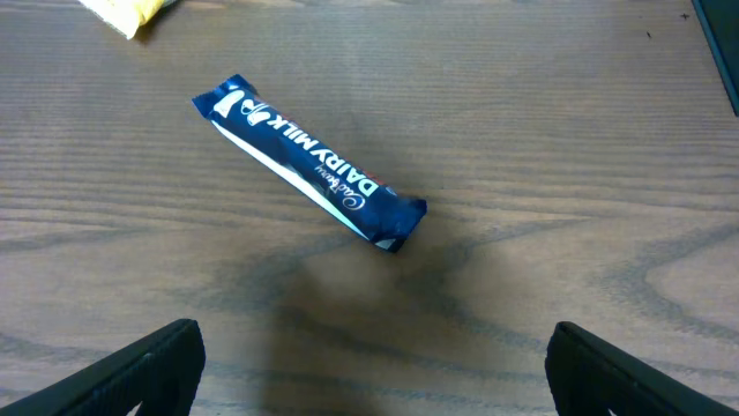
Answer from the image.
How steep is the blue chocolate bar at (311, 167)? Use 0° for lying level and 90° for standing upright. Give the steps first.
Ends: right (406, 238); left (203, 86)
Axis, left to right (right, down, forward): x=0.78, y=0.58, z=-0.25
Up: x=0.00, y=-0.40, z=-0.91
Result: 0 degrees

